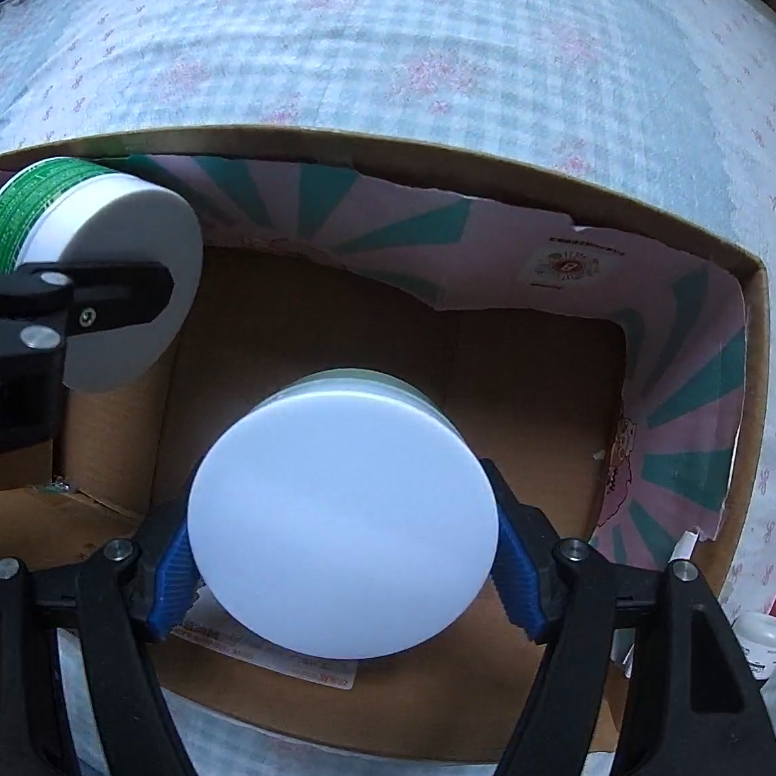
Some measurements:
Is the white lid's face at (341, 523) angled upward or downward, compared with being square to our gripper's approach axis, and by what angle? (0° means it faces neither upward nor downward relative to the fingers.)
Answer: 15 degrees upward
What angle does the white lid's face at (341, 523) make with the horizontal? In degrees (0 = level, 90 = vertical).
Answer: 9 degrees
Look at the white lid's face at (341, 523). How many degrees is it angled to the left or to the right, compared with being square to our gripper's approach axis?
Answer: 2 degrees to the left
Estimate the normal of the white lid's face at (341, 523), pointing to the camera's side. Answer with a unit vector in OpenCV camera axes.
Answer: [0.08, 0.06, -0.99]
